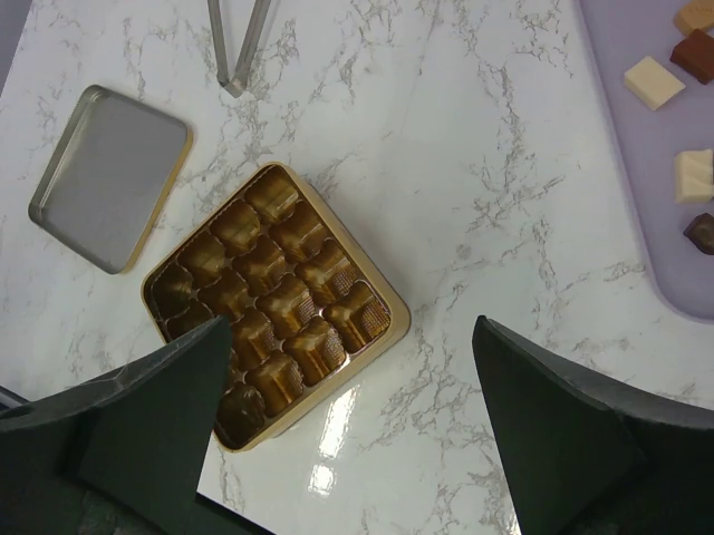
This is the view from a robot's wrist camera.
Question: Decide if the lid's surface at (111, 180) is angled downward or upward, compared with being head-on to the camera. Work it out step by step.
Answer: Normal (right, down, forward): x=-0.32, y=-0.15, z=-0.93
Result: up

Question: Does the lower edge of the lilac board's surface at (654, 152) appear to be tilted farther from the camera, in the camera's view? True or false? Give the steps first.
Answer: Normal (right, down, forward): x=-0.32, y=-0.15, z=-0.94
Result: false

